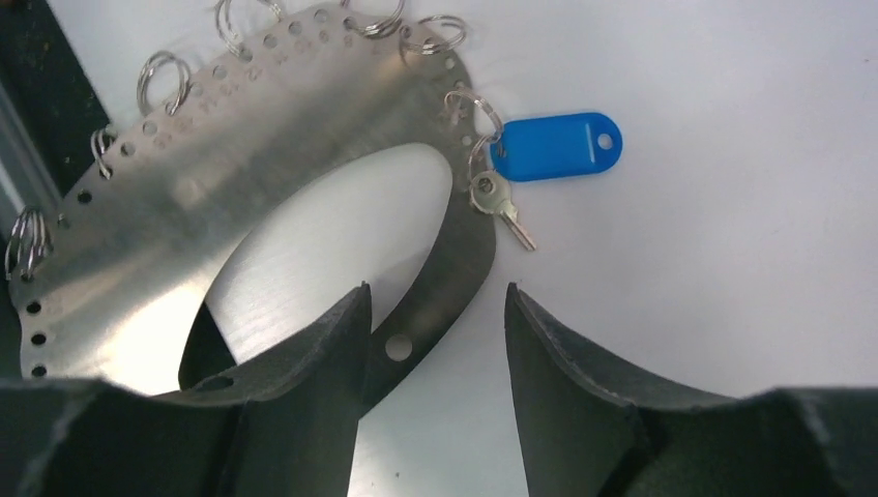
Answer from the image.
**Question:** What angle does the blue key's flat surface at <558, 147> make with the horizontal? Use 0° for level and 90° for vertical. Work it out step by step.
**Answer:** Normal (right, down, forward): x=0.05, y=-0.01, z=-1.00
Up: x=0.05, y=-0.04, z=-1.00
Result: 2 degrees

